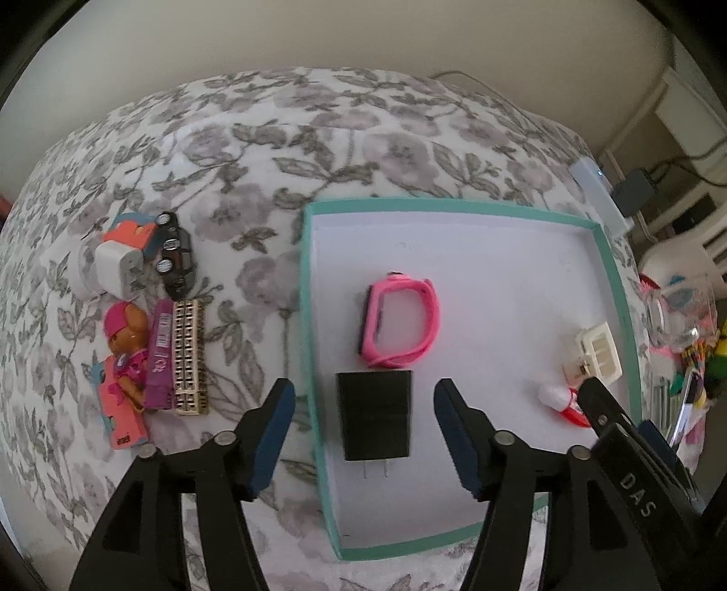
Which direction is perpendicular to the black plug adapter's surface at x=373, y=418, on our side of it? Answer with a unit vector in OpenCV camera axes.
[0.05, -0.25, -0.97]
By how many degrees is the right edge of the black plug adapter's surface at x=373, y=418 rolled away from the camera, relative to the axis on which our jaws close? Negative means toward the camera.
2
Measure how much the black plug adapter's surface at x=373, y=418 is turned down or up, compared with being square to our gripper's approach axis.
Up by 26 deg
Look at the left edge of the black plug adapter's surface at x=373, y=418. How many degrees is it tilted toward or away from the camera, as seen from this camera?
Toward by 5 deg
